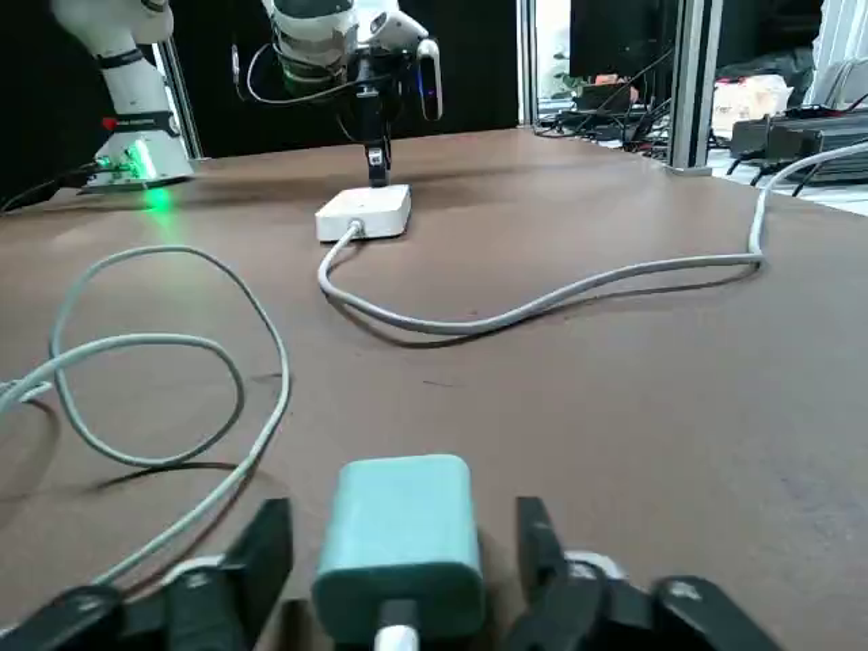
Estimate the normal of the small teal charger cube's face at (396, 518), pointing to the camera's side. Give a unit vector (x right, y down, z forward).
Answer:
[-0.08, -0.91, -0.41]
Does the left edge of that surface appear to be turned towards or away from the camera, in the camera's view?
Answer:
away from the camera
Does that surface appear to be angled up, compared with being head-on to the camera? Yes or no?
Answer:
yes
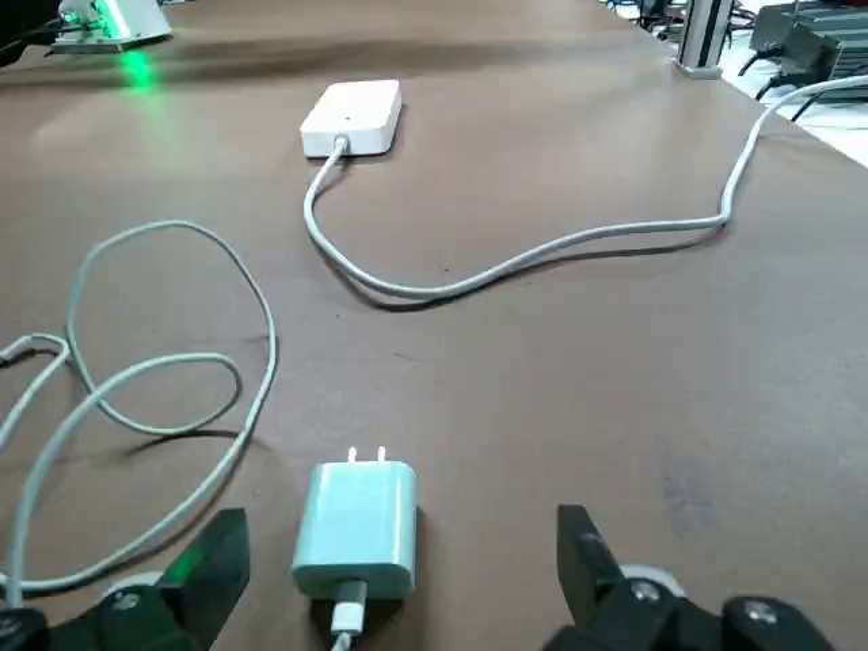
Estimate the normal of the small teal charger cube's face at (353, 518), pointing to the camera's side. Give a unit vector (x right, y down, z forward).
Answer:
[-0.06, -0.76, -0.64]
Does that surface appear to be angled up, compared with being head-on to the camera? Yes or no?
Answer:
yes
